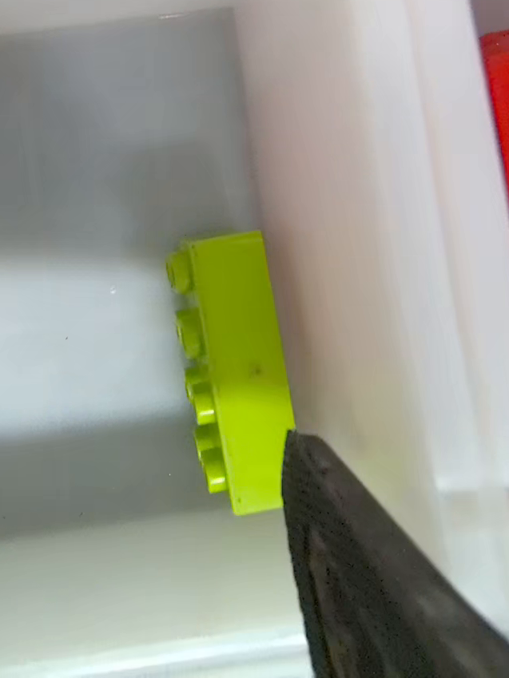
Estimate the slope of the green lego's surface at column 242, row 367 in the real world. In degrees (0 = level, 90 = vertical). 1 degree
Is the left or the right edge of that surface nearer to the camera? the left edge
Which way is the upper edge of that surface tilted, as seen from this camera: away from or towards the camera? towards the camera
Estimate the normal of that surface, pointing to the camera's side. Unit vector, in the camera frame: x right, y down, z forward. [0.24, 0.16, -0.96]
